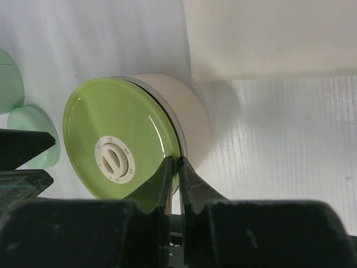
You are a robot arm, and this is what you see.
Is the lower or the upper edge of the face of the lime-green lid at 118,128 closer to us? The upper edge
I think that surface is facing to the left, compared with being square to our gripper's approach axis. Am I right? Yes
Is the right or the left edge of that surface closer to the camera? The right edge
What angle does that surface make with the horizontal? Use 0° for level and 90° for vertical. 1 deg
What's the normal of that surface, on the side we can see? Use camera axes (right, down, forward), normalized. x=-0.46, y=0.28, z=-0.84
